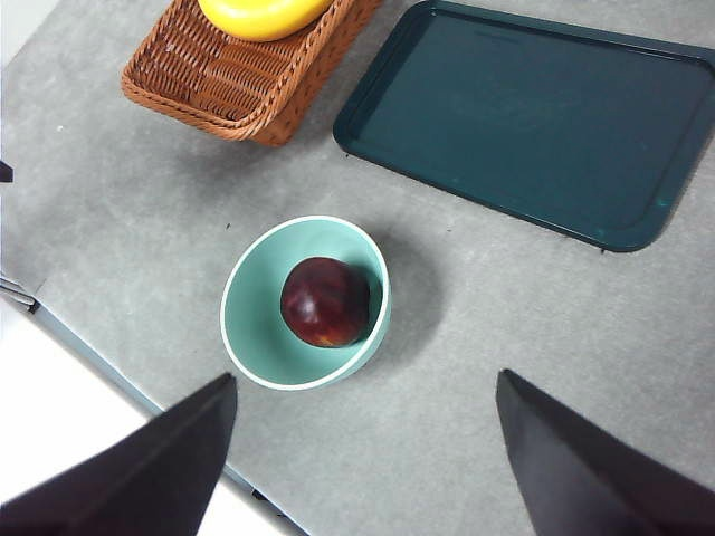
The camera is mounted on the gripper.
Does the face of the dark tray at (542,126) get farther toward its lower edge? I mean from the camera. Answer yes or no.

No.

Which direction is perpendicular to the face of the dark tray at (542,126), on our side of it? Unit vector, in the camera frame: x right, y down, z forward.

(-0.34, -0.37, -0.87)

